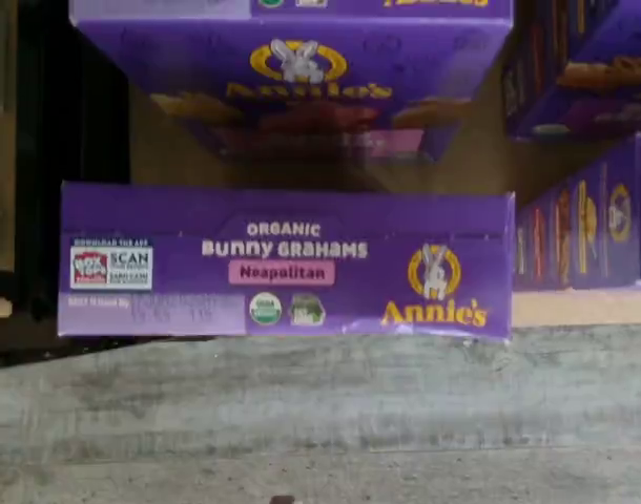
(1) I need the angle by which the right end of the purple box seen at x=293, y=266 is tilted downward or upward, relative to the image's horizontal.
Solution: down by 1°
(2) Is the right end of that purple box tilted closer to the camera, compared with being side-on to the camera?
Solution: yes
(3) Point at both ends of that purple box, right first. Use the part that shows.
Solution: x=512, y=270 and x=59, y=263
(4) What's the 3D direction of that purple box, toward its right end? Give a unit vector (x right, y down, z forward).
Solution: (0.99, 0.01, -0.10)
